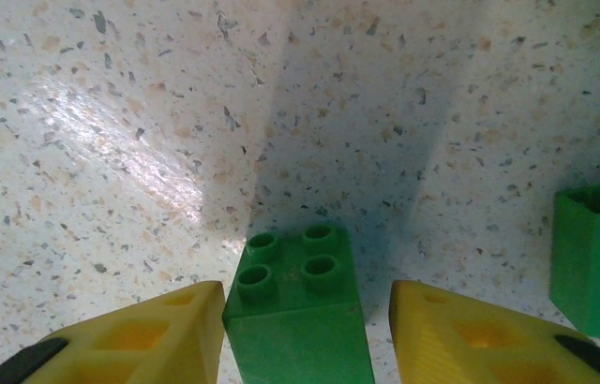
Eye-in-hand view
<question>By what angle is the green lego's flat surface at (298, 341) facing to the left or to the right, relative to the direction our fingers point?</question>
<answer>2° left</answer>
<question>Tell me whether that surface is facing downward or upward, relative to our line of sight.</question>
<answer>down</answer>
